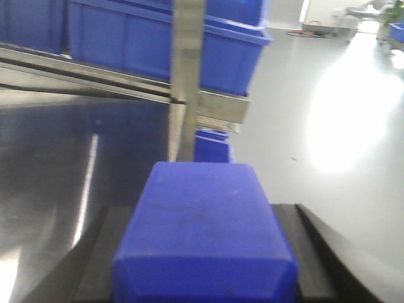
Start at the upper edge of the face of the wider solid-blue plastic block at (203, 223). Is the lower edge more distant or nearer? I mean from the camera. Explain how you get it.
Normal (right, down, forward): x=0.00, y=-0.93, z=-0.37
Result: nearer
